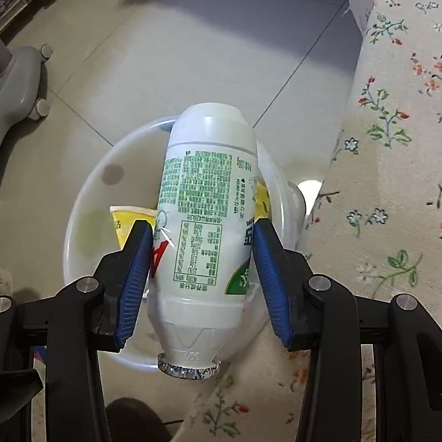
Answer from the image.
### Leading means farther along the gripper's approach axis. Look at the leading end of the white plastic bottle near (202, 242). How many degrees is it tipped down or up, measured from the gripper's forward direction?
Up by 55°.

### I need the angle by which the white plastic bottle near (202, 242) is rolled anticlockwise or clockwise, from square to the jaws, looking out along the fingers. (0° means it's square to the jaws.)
Clockwise by 7°.

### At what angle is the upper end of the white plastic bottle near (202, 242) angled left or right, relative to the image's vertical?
Right by 6°.

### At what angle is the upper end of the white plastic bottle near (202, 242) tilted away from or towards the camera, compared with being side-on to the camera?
Away by 4°.

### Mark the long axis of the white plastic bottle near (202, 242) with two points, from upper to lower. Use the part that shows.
(216, 103) and (187, 378)

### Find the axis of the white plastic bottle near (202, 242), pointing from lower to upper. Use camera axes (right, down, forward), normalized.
[0.09, -0.99, 0.12]

